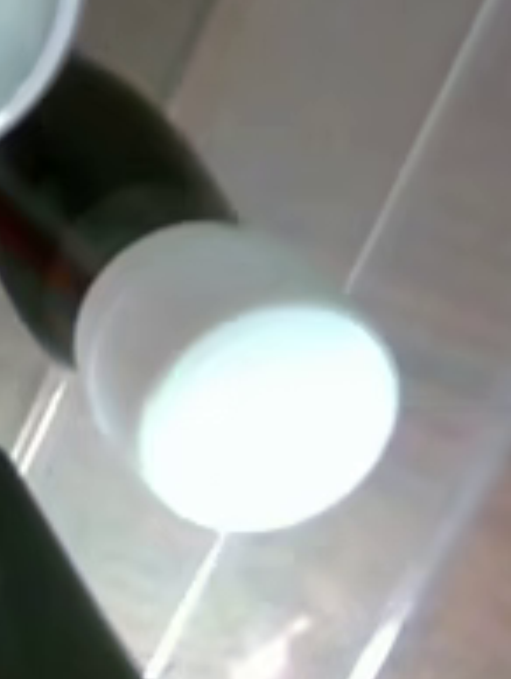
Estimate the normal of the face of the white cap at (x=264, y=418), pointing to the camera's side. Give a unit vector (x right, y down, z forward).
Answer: [0.37, 0.39, -0.84]
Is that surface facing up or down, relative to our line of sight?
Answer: down
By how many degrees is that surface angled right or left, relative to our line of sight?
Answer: right by 24°
